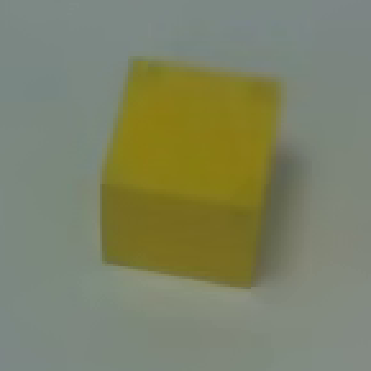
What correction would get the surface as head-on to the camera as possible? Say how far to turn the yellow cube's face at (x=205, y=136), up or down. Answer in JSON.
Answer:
{"turn": "down", "degrees": 37}
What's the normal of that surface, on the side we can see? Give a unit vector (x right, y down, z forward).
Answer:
[0.07, -0.57, -0.82]
